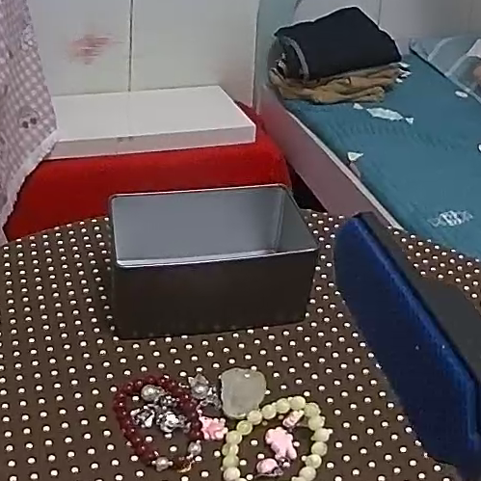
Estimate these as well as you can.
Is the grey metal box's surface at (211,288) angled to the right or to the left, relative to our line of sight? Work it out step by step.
Normal (right, down, forward): [0.24, 0.57, -0.79]
Result: right
